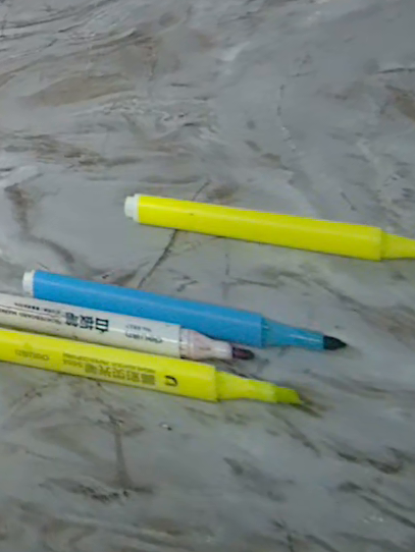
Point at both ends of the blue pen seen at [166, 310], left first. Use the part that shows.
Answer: [23, 279] and [346, 349]
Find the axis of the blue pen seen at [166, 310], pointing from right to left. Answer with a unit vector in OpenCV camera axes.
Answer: [-0.99, -0.12, 0.07]
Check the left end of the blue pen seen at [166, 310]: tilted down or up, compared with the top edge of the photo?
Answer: Up.
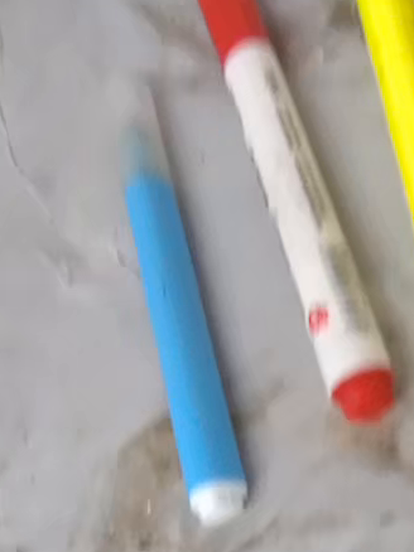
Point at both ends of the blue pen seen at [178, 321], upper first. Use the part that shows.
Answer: [130, 99] and [222, 522]
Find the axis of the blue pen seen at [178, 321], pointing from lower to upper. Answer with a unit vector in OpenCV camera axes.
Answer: [-0.19, -0.79, 0.59]
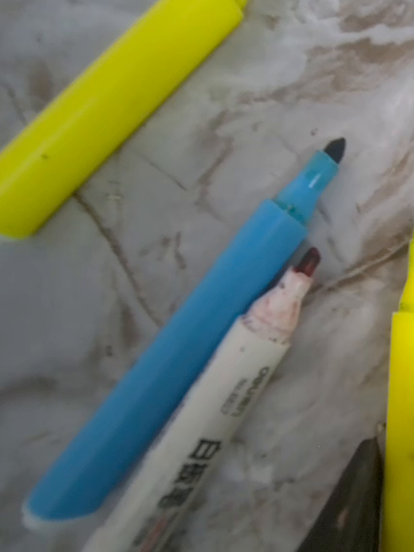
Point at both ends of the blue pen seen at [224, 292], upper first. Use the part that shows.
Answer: [344, 140] and [40, 529]
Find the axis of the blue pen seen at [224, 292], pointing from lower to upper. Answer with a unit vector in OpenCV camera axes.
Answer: [0.56, -0.79, -0.25]
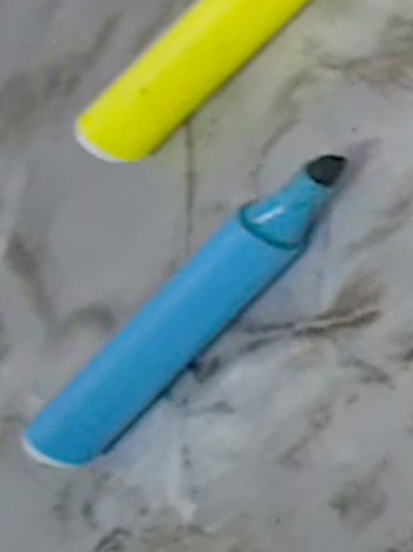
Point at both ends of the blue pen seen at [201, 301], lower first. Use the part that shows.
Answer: [43, 462] and [343, 159]
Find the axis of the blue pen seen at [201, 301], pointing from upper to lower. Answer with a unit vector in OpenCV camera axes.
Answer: [-0.45, 0.57, 0.69]
